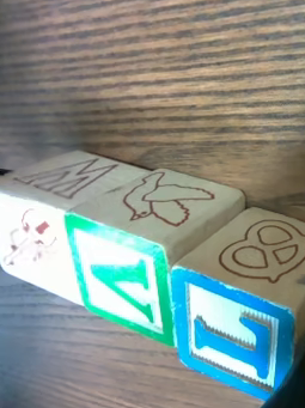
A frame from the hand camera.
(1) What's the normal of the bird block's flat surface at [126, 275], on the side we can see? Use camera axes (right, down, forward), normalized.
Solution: (-0.68, 0.36, -0.64)
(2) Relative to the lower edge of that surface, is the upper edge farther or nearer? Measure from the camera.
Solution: Nearer
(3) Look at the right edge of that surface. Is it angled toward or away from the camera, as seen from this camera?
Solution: Toward
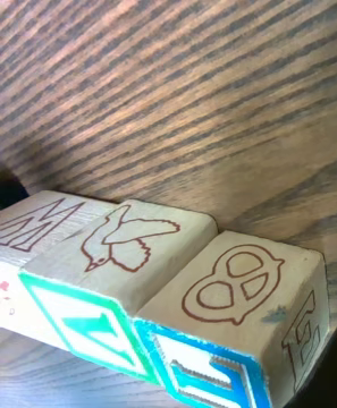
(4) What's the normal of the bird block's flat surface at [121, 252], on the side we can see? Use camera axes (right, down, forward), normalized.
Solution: (-0.29, -0.82, -0.49)
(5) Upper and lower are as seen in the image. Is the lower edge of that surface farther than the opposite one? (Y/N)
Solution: N
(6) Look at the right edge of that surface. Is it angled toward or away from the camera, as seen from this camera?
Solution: Toward
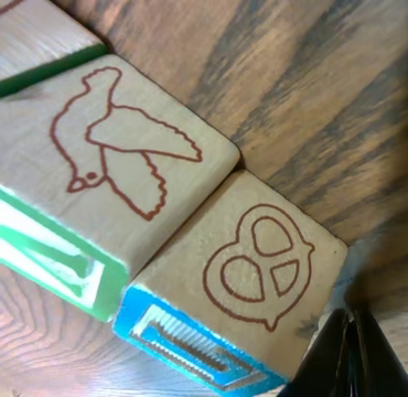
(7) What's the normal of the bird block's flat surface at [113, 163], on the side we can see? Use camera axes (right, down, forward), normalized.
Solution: (0.13, -0.37, -0.92)
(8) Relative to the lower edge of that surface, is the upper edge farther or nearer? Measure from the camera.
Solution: Farther
